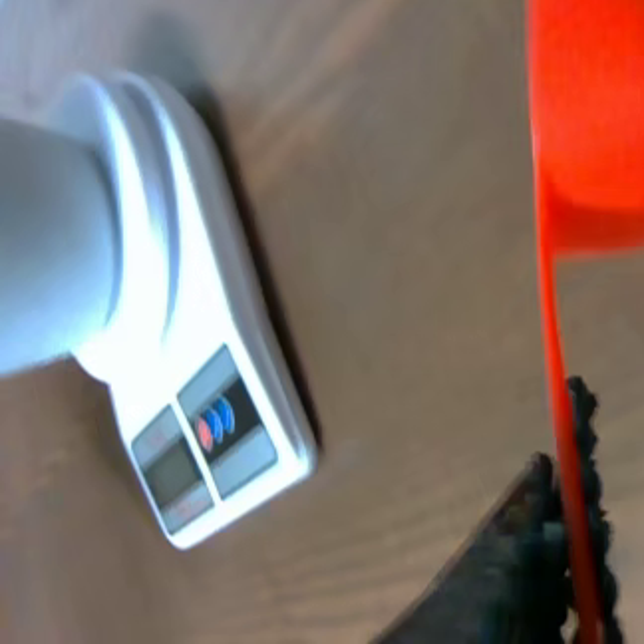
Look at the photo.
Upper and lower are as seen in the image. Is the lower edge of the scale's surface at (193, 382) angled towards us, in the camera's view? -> No.
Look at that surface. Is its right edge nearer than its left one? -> Yes.
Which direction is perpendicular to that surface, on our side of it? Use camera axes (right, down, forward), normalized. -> x=-0.82, y=0.24, z=-0.52
